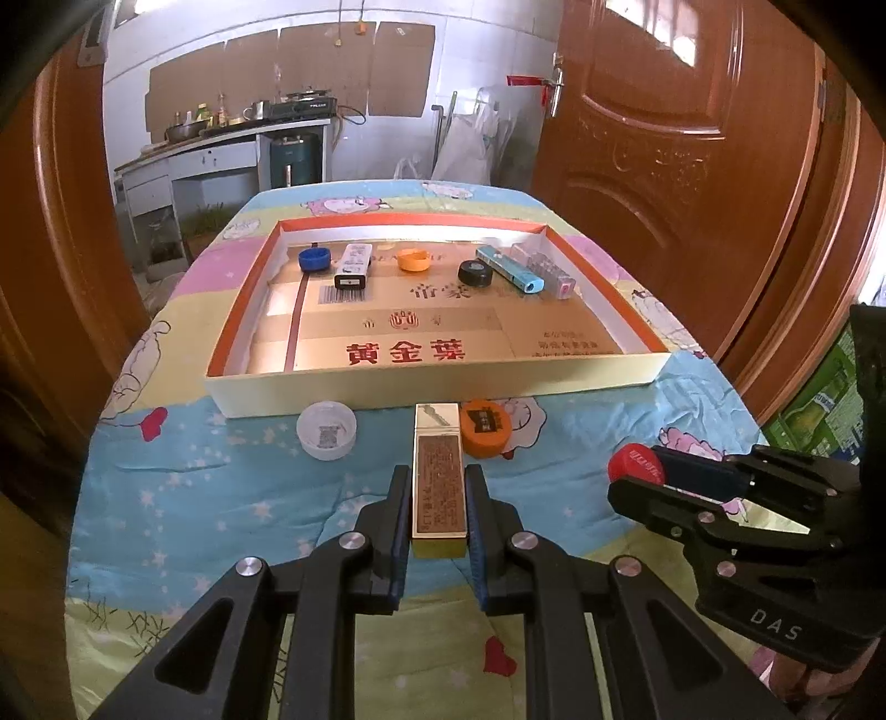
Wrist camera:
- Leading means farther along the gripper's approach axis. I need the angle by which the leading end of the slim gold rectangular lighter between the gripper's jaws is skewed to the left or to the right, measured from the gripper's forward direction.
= To the left by 3°.
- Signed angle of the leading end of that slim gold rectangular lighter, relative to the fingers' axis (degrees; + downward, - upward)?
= -33
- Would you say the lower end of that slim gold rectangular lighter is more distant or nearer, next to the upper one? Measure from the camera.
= Nearer.
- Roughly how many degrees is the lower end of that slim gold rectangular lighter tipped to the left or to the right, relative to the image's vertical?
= To the right by 2°.
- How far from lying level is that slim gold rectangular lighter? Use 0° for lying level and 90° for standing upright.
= 0°.
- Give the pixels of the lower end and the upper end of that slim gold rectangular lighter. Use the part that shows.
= (441, 557) and (435, 403)
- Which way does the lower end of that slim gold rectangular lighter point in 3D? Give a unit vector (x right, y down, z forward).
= [0.05, 0.69, -0.73]
